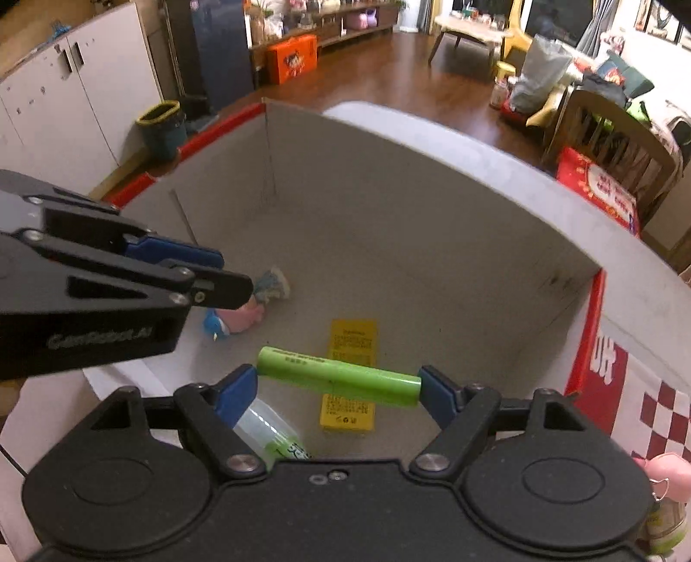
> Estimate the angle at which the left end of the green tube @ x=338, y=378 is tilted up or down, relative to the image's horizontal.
Up by 13 deg
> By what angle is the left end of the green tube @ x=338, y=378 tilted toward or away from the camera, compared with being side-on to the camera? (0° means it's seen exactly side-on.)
Away by 3 deg
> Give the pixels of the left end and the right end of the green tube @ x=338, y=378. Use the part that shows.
x=258, y=358 and x=419, y=394
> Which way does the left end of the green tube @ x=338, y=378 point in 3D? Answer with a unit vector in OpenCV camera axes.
(-0.98, -0.20, 0.10)
